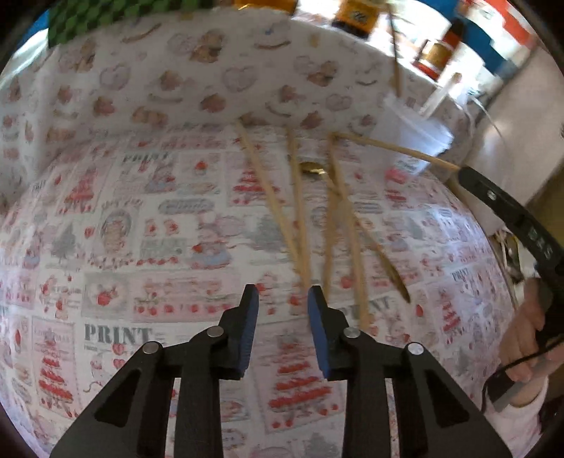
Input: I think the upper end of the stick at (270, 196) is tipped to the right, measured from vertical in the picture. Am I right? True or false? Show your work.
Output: Ends: upper (237, 120); lower (304, 273)
Result: false
